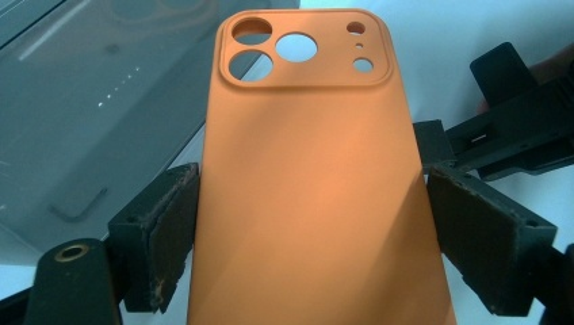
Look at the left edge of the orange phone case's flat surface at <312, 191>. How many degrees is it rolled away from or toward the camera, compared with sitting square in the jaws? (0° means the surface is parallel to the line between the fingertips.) Toward by 1 degree.
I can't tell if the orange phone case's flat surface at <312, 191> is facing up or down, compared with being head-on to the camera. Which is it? Up.
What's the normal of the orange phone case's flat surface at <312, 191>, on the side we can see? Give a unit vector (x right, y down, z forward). (0.03, -0.35, -0.94)
